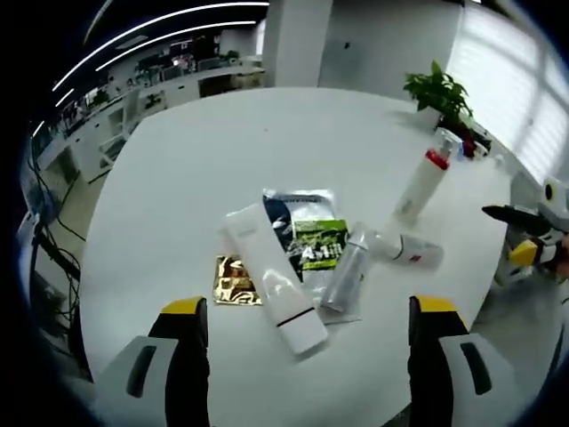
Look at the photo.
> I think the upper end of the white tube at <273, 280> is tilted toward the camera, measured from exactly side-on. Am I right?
No.
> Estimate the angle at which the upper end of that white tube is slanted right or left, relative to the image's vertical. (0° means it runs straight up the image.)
26° left.
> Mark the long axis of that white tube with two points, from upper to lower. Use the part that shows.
<242, 208> and <310, 348>
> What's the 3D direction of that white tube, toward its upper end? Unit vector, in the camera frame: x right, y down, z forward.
[-0.41, -0.69, 0.59]
